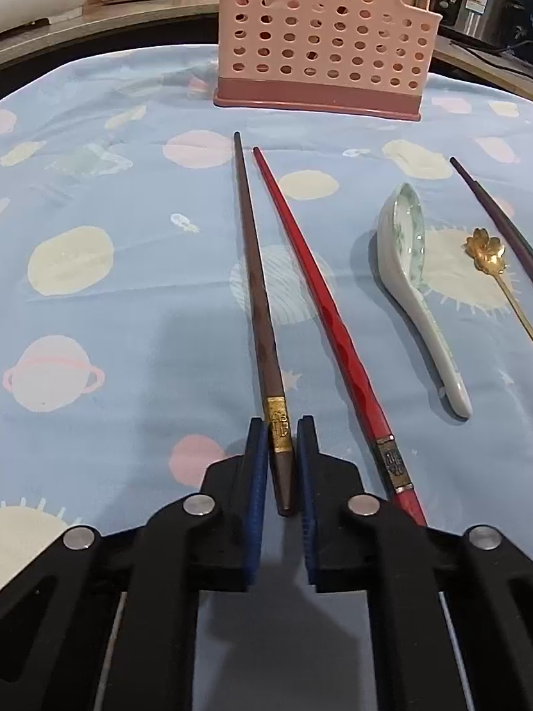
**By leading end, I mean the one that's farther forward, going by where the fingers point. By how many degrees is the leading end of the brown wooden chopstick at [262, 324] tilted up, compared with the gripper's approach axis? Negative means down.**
37

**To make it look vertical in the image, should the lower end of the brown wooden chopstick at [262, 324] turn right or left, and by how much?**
Turn it 8° left

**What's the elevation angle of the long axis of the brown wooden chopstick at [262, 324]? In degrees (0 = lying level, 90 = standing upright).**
1°

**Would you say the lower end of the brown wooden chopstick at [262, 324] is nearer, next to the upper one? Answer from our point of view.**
Yep

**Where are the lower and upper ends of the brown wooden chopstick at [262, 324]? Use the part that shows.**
[291, 515] and [236, 133]

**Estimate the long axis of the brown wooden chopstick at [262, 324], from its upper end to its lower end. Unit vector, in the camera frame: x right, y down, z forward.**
(0.12, 0.83, -0.54)

